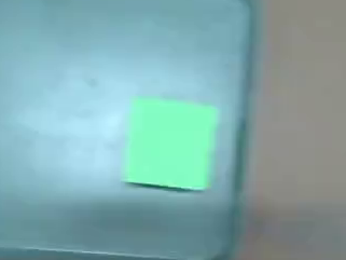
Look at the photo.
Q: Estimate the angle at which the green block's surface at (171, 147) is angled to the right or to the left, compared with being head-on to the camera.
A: 3 deg right
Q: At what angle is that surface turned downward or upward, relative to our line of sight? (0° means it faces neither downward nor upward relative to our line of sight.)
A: 2 deg up
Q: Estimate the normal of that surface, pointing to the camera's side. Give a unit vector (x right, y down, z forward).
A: (0.06, -0.08, -1.00)
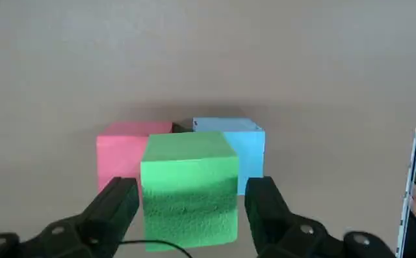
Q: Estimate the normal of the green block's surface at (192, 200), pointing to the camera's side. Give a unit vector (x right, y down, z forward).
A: (0.14, 0.22, -0.97)
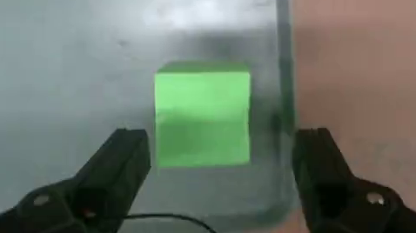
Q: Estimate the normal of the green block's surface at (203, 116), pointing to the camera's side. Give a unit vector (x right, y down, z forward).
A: (-0.04, 0.26, -0.96)
